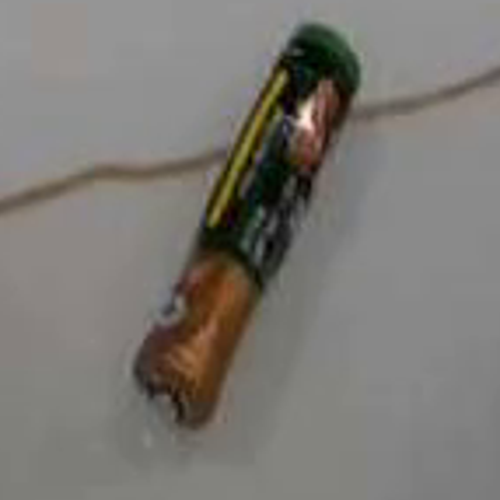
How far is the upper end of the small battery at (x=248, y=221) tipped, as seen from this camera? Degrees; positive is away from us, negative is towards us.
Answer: 31
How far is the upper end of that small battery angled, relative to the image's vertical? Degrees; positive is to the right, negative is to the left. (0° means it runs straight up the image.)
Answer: 25
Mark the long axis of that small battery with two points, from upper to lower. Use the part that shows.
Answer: (x=337, y=34) and (x=161, y=406)
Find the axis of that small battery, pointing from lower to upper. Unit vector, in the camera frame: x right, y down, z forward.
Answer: [0.46, -0.74, 0.49]
